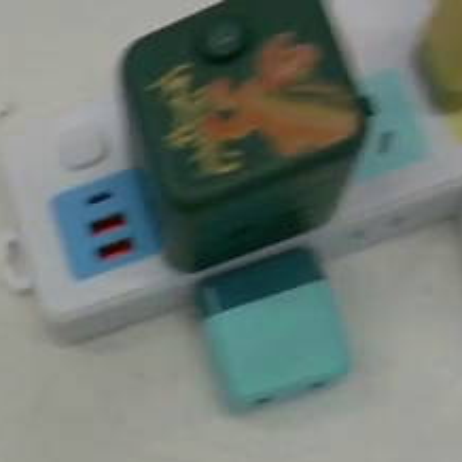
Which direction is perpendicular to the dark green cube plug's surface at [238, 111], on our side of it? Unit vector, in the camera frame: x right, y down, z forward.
[0.02, -0.36, -0.93]
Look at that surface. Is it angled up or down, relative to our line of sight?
Up.
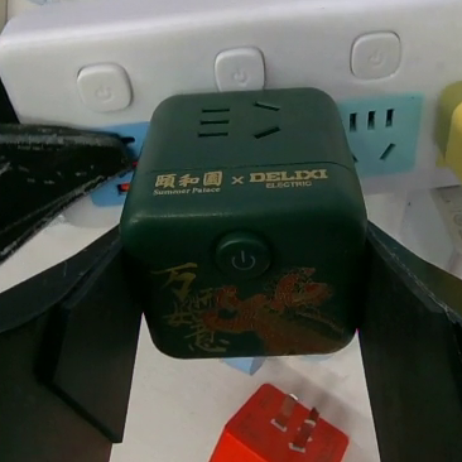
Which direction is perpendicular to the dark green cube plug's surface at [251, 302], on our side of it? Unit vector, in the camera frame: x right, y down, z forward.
[-0.05, 0.58, -0.82]
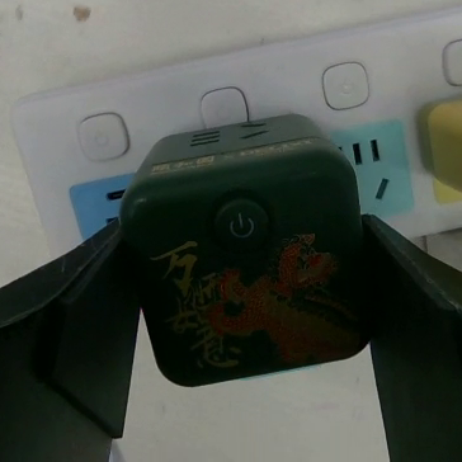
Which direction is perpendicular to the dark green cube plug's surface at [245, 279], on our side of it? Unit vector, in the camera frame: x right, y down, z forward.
[-0.01, 0.34, -0.94]
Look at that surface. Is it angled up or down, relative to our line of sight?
Down.
